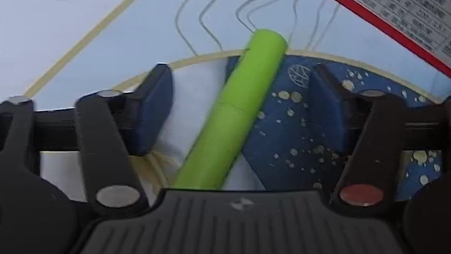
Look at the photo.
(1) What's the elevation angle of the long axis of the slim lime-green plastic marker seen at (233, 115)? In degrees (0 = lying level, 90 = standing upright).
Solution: 0 degrees
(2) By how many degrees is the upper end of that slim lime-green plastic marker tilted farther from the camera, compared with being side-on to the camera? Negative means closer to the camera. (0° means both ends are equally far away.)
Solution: 23
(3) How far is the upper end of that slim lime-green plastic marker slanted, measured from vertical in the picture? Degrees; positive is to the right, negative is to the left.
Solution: 27
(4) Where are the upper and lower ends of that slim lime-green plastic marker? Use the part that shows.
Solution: (274, 31) and (191, 197)
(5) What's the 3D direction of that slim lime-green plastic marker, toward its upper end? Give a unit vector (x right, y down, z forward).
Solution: (0.42, -0.84, 0.35)
